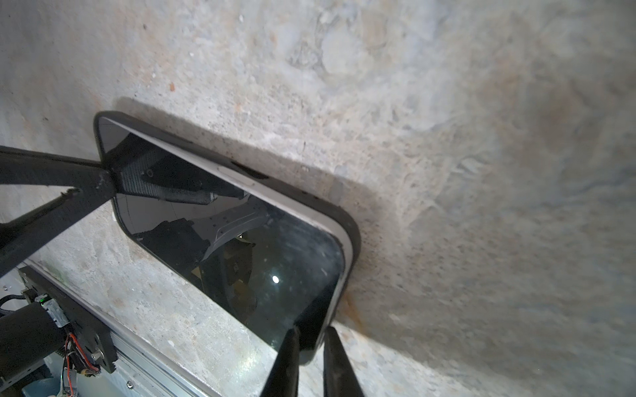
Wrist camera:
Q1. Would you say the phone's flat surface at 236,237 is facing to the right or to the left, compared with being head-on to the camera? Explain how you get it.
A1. Normal (right, down, forward): [-0.41, 0.29, -0.87]
Result: left

